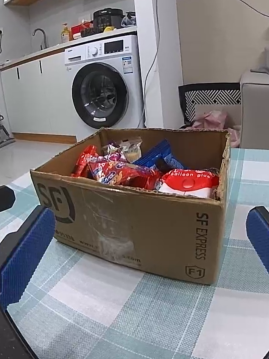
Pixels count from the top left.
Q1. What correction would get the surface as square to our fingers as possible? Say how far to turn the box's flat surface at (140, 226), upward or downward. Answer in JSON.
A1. {"turn": "up", "degrees": 8}

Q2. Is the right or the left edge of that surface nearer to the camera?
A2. the right edge

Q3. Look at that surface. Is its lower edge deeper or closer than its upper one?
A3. deeper

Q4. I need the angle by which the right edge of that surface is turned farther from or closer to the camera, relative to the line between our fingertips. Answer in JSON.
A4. {"direction": "closer", "degrees": 23}

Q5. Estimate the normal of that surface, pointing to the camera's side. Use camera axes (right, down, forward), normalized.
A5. [-0.44, 0.48, -0.76]

